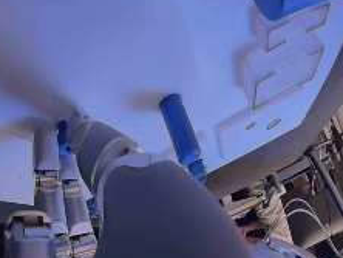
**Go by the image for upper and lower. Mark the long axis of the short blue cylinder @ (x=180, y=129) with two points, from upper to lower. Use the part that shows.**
(x=168, y=96) and (x=192, y=163)

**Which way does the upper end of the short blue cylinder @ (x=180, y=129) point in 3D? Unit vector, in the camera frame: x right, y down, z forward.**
(-0.35, -0.81, 0.48)

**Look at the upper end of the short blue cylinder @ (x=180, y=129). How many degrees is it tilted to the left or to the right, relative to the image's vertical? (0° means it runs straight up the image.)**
Left by 20 degrees

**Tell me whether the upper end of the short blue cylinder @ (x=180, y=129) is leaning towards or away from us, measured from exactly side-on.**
Away

